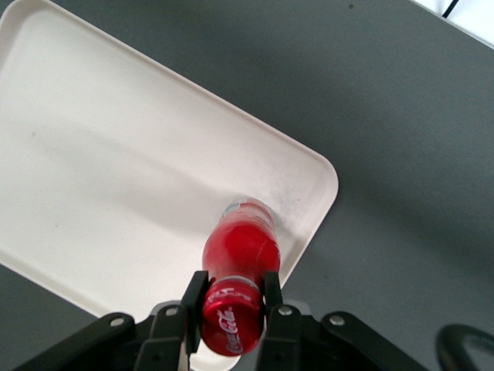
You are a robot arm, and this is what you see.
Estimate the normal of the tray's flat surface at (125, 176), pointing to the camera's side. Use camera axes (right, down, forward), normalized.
(-0.03, 0.07, -1.00)
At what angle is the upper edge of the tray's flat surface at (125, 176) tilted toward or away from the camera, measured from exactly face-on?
Toward by 3 degrees.
